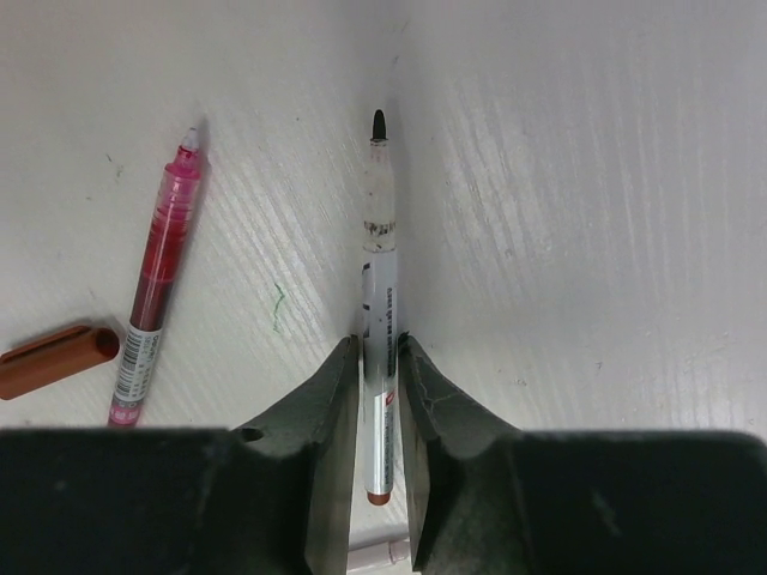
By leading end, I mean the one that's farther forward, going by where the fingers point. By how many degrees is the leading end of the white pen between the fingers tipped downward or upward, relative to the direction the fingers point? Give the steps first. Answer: Ends: upper (381,110); lower (377,504)
Axis, lower to upper (right, down, forward): x=0.01, y=-0.93, z=-0.38
Fingers: x=0.00, y=-0.77, z=0.63
Result: 62 degrees upward
